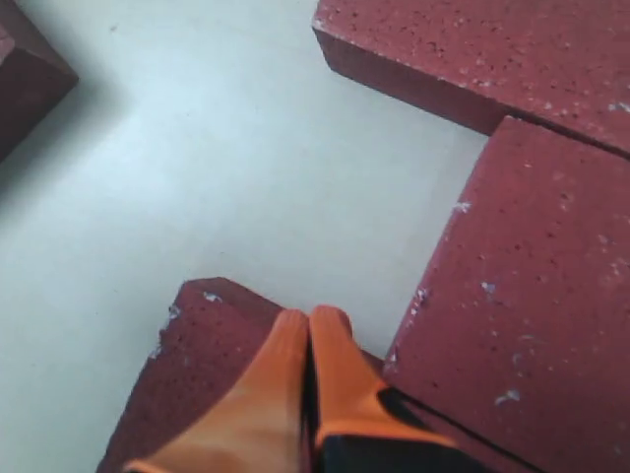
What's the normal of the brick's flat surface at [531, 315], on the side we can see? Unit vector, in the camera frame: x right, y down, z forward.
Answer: [-0.17, -0.08, -0.98]
